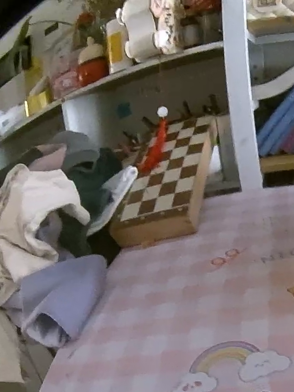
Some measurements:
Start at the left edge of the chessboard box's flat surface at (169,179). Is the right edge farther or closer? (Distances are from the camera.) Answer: Closer
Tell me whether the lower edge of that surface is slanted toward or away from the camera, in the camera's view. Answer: Toward the camera
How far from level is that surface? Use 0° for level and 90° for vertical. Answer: 25°
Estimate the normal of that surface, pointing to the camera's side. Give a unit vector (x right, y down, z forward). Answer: [-0.42, -0.69, -0.59]
